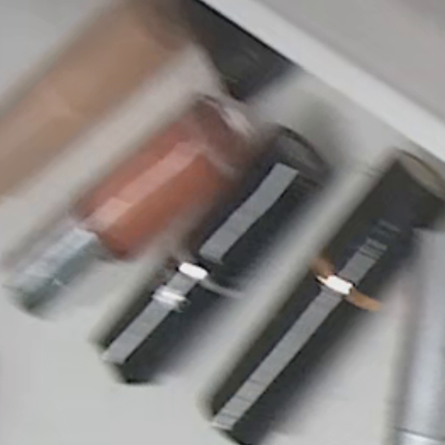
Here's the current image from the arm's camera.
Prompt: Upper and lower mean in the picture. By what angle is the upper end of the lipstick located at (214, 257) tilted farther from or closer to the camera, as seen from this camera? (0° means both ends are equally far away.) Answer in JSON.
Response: {"direction": "closer", "degrees": 25}

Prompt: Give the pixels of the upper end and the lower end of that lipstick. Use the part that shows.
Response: (310, 144) and (116, 374)

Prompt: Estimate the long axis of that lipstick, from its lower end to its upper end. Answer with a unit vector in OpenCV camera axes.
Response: (0.61, -0.69, -0.39)

